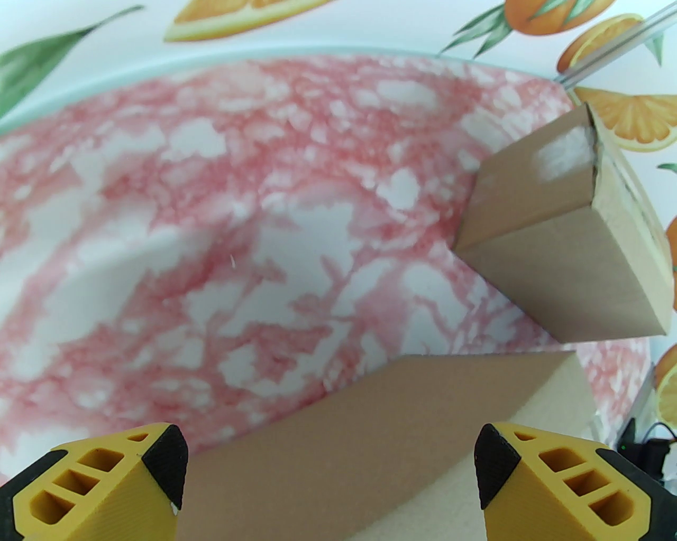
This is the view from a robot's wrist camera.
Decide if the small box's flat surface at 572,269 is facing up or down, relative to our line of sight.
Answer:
down
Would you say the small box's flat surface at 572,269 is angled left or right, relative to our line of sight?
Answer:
left
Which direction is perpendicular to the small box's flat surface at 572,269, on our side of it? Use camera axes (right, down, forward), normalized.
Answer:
x=-0.44, y=0.84, z=-0.33
